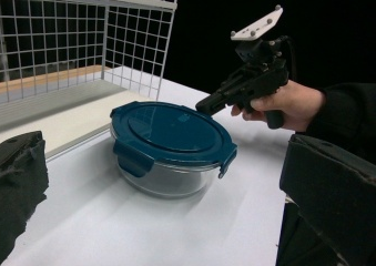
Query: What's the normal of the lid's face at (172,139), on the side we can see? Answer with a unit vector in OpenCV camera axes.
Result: (0.27, -0.85, -0.45)
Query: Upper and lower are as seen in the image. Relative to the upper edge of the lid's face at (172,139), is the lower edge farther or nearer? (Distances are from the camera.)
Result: nearer
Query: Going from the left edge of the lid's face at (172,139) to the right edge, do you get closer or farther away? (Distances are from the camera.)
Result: farther away
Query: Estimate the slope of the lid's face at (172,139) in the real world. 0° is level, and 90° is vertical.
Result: 1 degree
